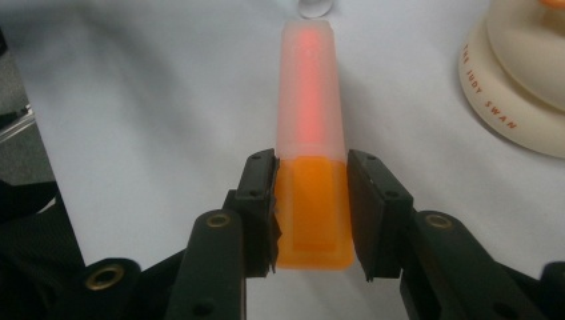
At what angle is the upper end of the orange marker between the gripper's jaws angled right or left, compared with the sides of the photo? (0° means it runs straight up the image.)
Left by 3°.
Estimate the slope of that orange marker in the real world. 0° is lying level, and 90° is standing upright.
8°.
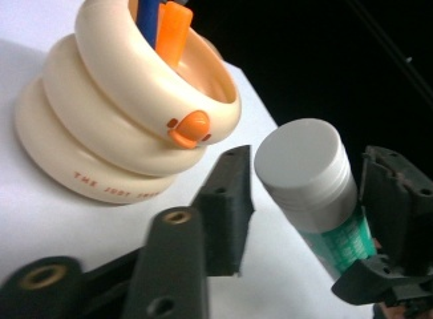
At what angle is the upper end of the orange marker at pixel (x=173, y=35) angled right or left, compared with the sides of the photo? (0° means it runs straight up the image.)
Right by 13°.
